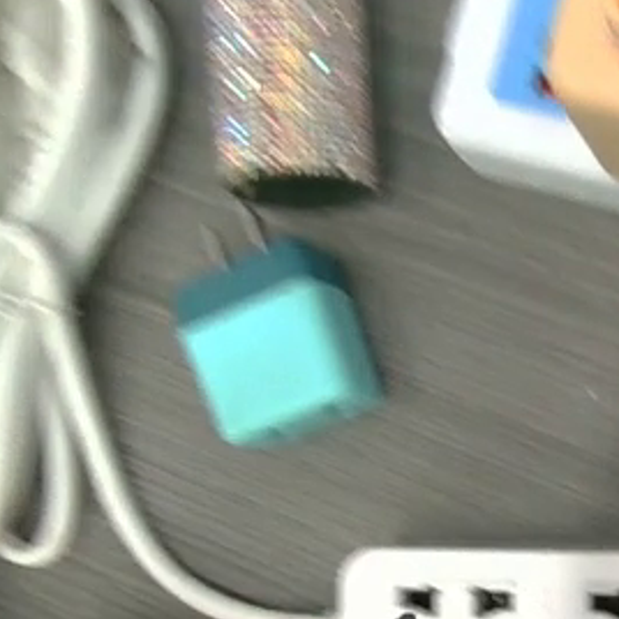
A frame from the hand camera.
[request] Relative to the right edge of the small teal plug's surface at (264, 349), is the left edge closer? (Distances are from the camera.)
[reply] Nope
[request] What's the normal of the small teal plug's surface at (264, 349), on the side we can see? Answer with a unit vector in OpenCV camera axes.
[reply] x=-0.41, y=-0.13, z=-0.90
